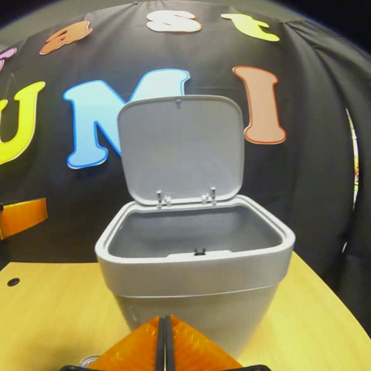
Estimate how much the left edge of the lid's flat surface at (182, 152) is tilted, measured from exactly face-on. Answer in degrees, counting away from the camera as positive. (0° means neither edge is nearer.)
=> -3
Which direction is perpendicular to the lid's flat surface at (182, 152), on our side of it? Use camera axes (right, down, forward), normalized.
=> (0.06, 0.30, -0.95)
